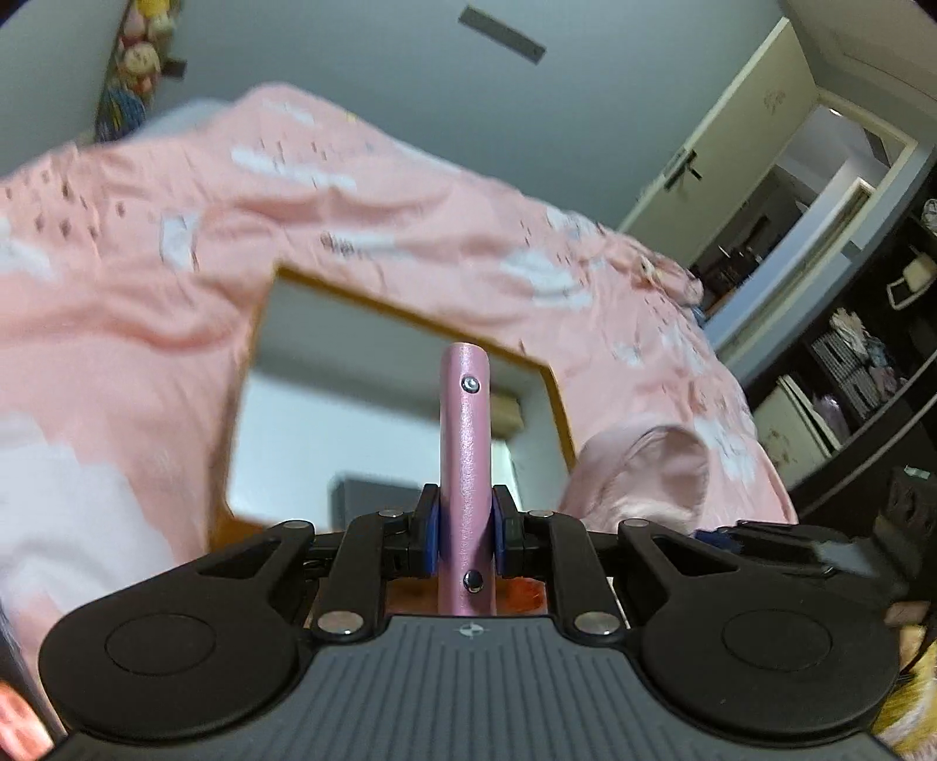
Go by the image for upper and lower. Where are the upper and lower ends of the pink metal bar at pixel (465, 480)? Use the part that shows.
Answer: (466, 342) and (464, 616)
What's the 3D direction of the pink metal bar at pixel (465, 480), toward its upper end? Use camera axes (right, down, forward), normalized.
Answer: [0.01, -0.89, 0.46]
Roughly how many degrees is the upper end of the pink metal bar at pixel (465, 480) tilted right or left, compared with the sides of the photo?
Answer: 0°
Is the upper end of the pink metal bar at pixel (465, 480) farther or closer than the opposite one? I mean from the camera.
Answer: farther
